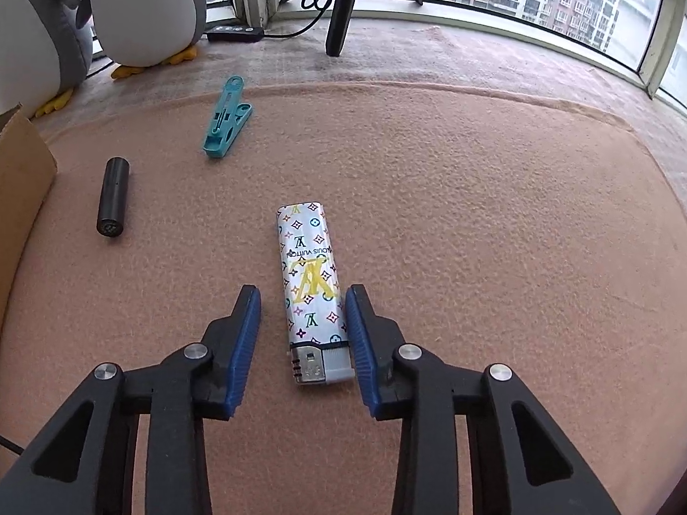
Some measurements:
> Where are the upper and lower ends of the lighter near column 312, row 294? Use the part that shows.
column 299, row 203 and column 326, row 384
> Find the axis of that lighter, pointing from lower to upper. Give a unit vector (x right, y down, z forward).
[-0.19, -0.88, 0.44]
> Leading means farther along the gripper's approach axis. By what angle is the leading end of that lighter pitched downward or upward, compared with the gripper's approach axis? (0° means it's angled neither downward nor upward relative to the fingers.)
up by 39 degrees
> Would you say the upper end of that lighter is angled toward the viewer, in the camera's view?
nope
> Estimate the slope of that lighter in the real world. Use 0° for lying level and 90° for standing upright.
0 degrees
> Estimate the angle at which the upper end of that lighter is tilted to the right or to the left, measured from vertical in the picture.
left by 9 degrees
